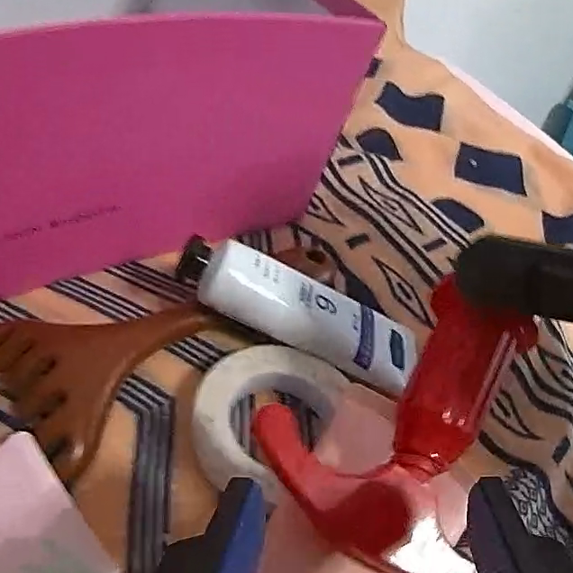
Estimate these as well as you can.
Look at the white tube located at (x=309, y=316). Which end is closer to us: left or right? Left
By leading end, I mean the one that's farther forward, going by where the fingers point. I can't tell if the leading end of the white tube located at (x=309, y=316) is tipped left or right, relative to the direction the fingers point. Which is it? Right
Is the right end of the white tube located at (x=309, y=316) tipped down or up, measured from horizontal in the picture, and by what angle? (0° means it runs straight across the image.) Down by 27 degrees
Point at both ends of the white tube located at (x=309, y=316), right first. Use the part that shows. (x=413, y=368) and (x=205, y=264)
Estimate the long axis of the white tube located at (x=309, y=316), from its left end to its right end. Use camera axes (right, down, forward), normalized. x=0.84, y=0.43, z=0.34
